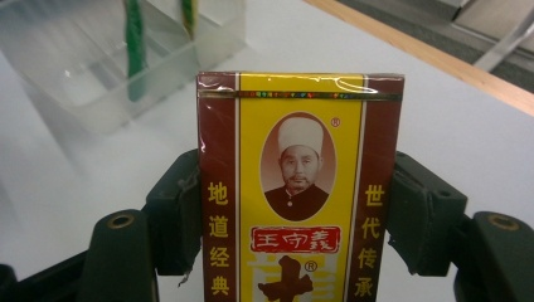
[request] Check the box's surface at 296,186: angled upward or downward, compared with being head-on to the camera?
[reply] down
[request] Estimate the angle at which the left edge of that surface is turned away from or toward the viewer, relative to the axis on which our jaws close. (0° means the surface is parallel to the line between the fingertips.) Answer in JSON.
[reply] {"direction": "none", "degrees": 0}
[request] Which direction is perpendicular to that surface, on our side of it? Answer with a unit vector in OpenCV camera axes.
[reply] x=0.00, y=0.20, z=-0.98
